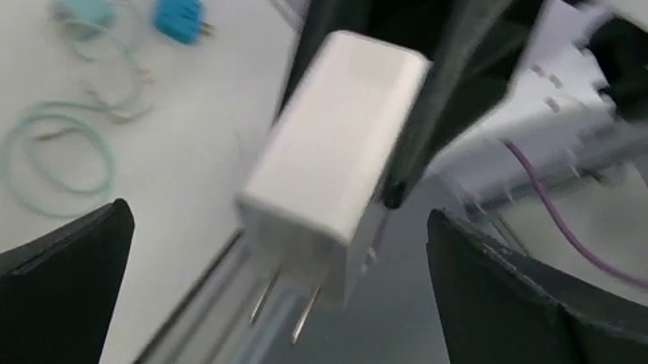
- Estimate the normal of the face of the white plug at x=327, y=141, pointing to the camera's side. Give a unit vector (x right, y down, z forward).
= (-0.03, -0.47, -0.88)
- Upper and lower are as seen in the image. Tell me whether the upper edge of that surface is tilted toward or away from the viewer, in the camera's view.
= Away.
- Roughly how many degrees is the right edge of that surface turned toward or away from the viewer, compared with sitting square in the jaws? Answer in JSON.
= {"direction": "toward", "degrees": 4}
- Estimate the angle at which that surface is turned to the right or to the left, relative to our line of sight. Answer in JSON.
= {"direction": "left", "degrees": 2}
